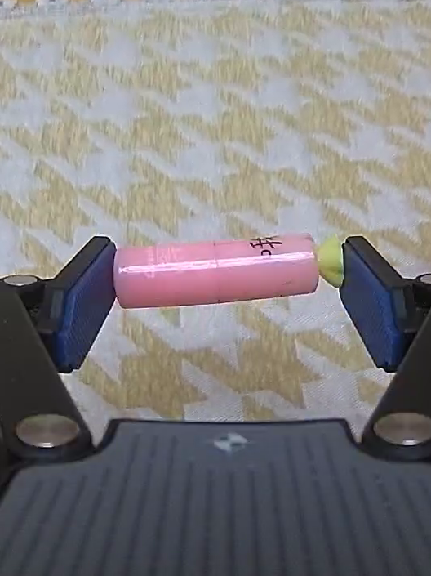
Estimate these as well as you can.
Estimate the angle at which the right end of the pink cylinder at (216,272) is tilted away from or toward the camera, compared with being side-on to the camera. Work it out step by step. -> Ends: right (317,258); left (114,283)
Axis, left to right (right, down, forward): (0.99, -0.12, 0.07)
Result: Away by 5°.
